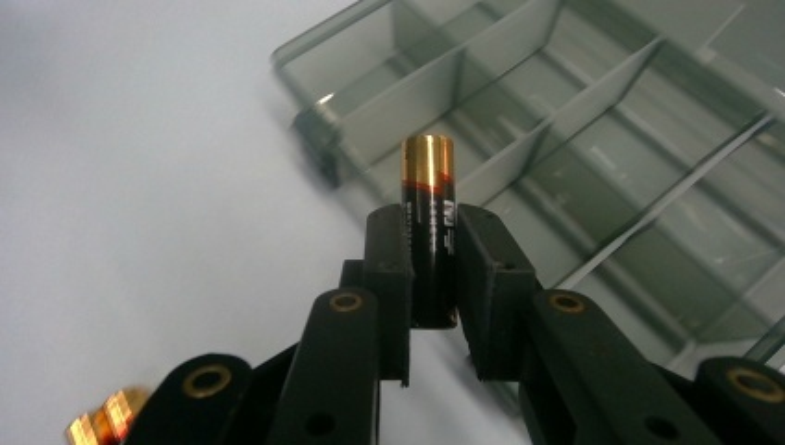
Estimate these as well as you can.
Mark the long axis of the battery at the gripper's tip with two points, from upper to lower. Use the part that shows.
(427, 135) and (435, 327)

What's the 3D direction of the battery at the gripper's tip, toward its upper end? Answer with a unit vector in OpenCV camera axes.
[-0.02, -0.99, 0.14]

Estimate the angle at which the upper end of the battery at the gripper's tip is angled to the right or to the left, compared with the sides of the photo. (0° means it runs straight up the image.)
left by 2°

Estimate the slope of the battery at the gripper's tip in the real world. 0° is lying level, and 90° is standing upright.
13°

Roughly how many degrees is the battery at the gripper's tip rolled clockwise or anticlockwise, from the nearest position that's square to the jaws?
anticlockwise by 2°

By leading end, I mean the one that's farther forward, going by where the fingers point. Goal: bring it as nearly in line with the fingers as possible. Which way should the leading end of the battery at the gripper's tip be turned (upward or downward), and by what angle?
turn it down by 64°

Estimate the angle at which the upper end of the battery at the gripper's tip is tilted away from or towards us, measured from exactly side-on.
away by 7°

